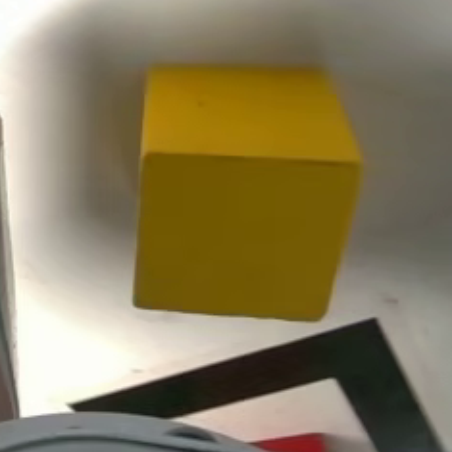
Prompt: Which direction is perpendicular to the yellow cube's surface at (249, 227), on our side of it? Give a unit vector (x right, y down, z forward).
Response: (0.05, 0.53, -0.85)

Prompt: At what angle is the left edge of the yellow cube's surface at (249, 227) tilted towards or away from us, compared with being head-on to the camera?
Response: towards us by 5 degrees

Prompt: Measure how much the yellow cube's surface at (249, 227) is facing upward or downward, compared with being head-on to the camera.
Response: downward by 32 degrees

